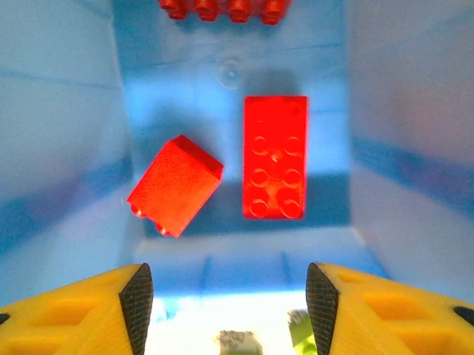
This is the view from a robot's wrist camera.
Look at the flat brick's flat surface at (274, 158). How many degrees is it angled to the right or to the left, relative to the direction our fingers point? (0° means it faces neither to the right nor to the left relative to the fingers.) left by 6 deg
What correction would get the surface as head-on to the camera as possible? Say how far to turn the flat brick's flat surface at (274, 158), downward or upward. turn it up by 6 deg
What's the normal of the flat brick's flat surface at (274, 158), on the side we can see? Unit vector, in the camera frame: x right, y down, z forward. x=-0.07, y=0.16, z=-0.99
